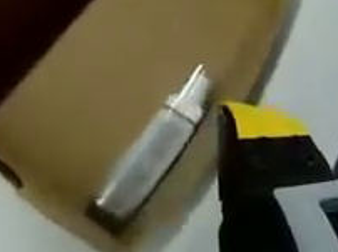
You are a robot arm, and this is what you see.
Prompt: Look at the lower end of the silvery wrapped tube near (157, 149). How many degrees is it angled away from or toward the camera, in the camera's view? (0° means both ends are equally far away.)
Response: 14° toward the camera

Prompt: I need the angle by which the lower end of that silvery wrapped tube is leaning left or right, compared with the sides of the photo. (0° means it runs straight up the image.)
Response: 35° left

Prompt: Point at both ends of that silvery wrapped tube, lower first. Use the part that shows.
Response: (99, 223) and (209, 69)

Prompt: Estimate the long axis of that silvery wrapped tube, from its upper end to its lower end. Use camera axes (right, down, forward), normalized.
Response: (-0.51, 0.81, -0.29)

